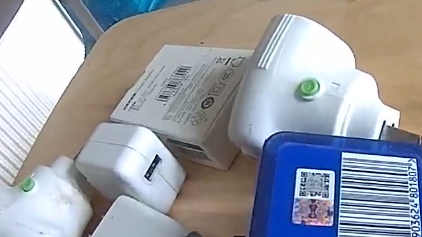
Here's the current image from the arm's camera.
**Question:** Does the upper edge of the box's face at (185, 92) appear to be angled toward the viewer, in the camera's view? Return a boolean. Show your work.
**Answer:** Normal (right, down, forward): (-0.48, -0.61, -0.63)
Result: false

